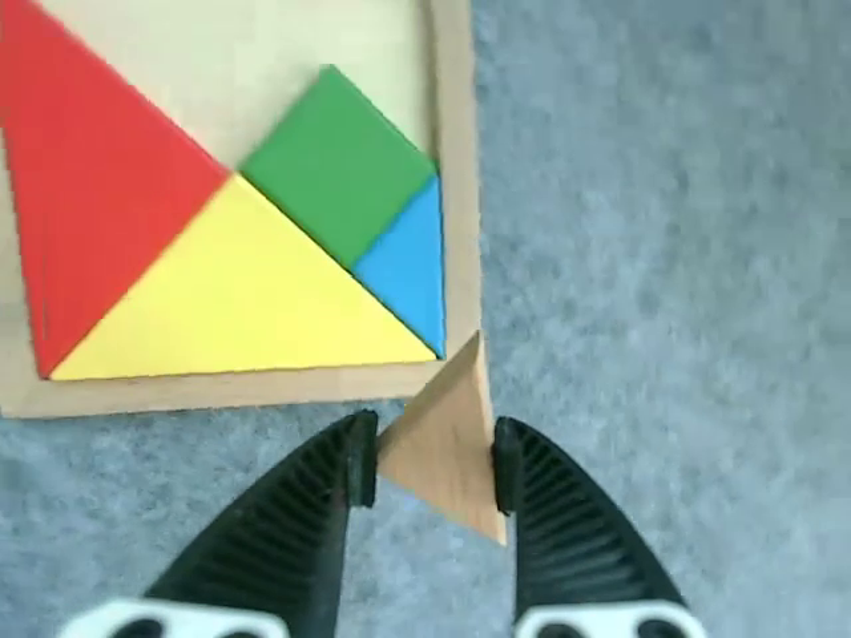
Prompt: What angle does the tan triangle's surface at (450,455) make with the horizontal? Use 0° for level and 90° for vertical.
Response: 25 degrees.

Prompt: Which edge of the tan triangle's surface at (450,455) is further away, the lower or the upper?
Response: Lower.

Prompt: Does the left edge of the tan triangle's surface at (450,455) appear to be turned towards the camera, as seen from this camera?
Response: Nope.

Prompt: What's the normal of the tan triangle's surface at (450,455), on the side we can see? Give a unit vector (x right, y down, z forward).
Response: (-0.24, 0.27, -0.93)

